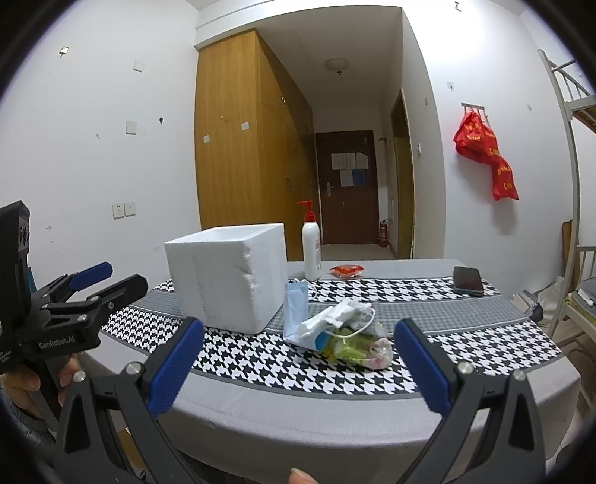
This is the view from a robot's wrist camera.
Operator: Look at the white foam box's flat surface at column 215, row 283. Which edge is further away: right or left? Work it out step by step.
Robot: Normal (right, down, forward): x=-0.24, y=0.21, z=-0.95
Result: left
